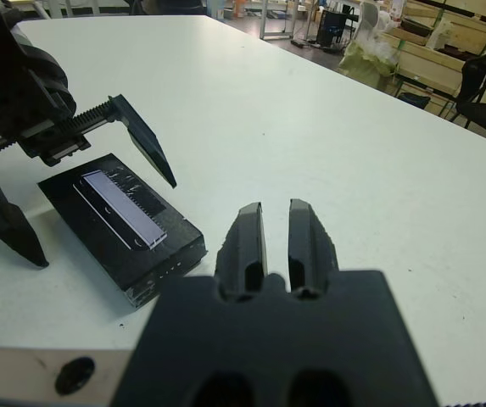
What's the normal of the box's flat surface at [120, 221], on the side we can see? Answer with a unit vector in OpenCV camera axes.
x=0.05, y=-0.70, z=-0.71
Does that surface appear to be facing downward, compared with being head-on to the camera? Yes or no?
No
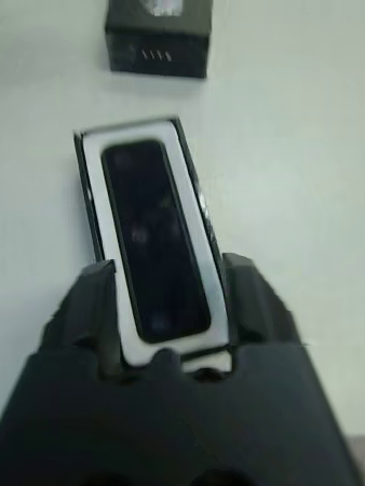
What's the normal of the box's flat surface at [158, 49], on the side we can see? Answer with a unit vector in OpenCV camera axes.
x=-0.05, y=0.88, z=-0.46
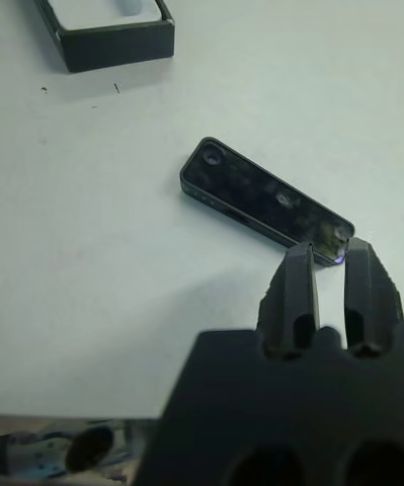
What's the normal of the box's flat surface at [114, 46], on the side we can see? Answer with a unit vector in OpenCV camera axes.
x=0.47, y=0.85, z=-0.23
